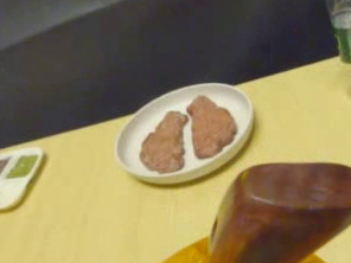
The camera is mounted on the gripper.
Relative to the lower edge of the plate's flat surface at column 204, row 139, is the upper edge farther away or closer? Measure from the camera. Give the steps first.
Normal (right, down, forward): [-0.39, -0.70, -0.59]
Result: Farther away.
